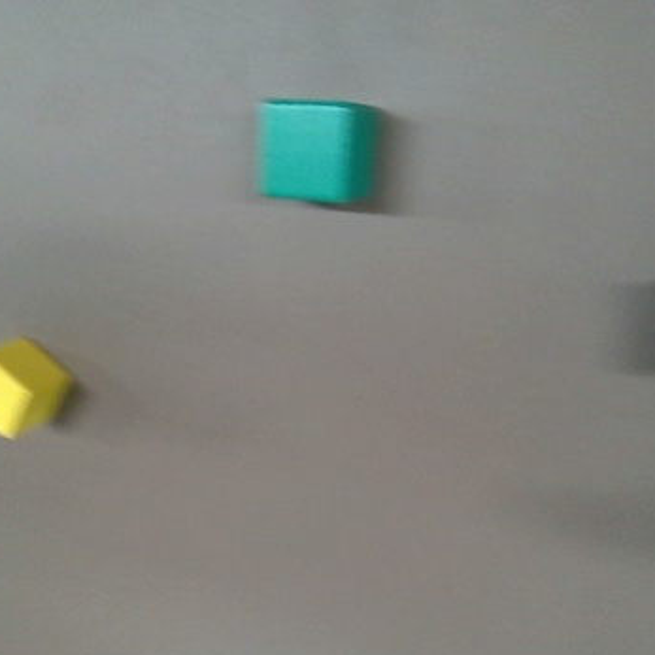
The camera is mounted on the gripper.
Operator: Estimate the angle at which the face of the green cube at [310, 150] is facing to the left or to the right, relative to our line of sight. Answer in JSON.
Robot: {"direction": "left", "degrees": 21}
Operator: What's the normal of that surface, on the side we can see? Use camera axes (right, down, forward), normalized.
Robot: [-0.34, 0.20, -0.92]
